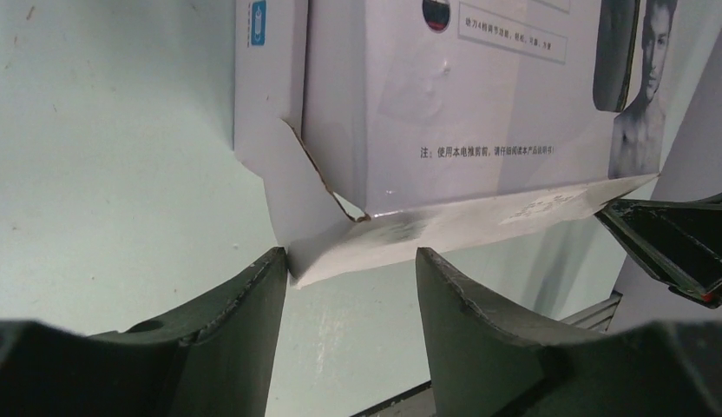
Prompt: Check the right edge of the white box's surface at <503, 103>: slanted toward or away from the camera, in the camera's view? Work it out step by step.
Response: Normal (right, down, forward): [0.58, 0.12, -0.80]
Result: Away from the camera

